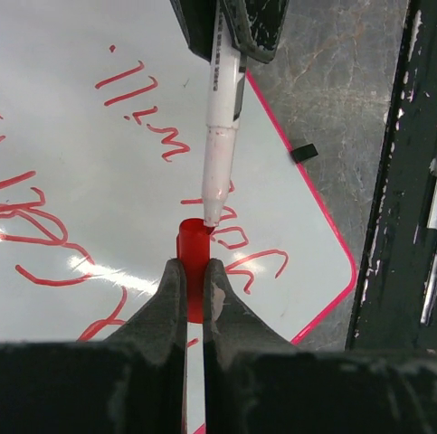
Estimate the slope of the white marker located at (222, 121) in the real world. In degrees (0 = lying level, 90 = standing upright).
6°
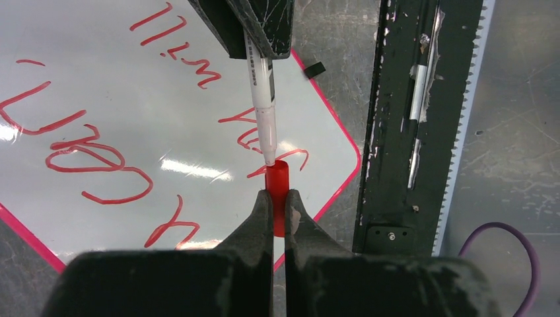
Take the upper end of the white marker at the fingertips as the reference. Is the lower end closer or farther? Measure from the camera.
farther
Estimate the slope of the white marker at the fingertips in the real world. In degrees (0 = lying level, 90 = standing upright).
16°
